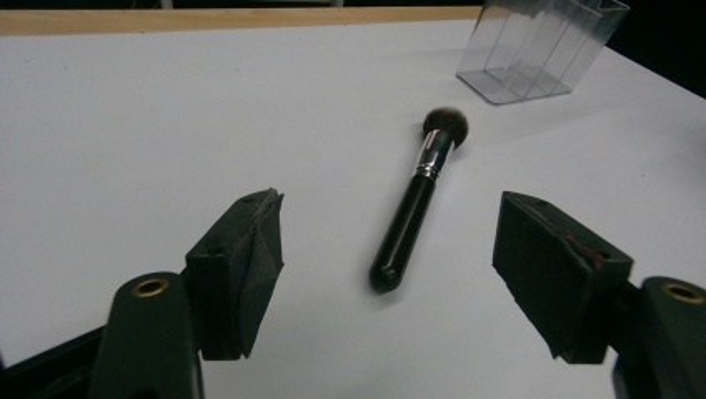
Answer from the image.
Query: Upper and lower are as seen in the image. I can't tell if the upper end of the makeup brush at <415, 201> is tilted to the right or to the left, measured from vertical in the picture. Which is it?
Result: to the right
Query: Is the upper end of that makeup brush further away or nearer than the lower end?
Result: further away
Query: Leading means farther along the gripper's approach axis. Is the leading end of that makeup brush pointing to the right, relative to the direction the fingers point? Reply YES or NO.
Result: YES
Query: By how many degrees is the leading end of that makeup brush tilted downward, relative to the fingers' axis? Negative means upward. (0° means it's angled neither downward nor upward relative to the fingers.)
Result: -27
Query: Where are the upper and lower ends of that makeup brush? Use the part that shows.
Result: <451, 107> and <379, 292>
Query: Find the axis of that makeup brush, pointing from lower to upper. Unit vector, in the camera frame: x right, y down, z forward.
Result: [0.37, -0.65, 0.66]
